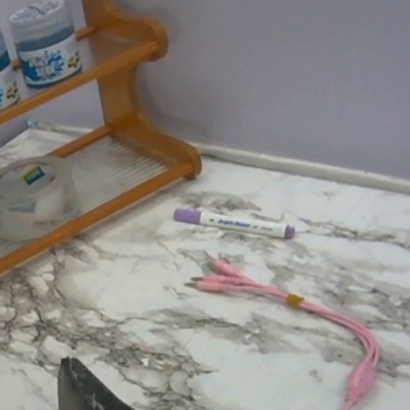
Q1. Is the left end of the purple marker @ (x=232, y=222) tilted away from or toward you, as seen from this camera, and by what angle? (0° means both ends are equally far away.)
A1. 18 deg away from me

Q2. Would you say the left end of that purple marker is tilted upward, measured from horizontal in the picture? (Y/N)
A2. Y

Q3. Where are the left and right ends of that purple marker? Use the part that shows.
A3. (x=173, y=213) and (x=295, y=232)

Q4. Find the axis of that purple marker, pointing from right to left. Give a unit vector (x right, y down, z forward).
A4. x=-0.92, y=-0.16, z=0.36

